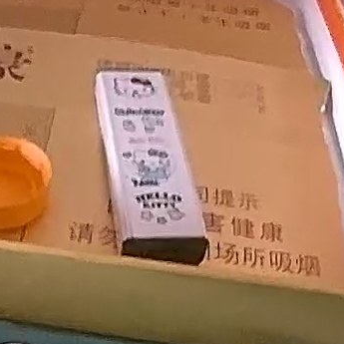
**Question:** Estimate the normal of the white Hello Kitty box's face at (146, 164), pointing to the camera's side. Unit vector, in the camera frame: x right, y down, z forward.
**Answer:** [0.14, -0.70, -0.70]

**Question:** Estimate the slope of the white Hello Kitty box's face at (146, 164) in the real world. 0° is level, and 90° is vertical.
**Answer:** 3 degrees

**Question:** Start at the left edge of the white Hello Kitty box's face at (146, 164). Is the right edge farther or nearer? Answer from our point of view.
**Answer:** farther

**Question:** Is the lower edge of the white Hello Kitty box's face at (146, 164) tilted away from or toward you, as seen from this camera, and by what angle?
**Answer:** toward by 45 degrees

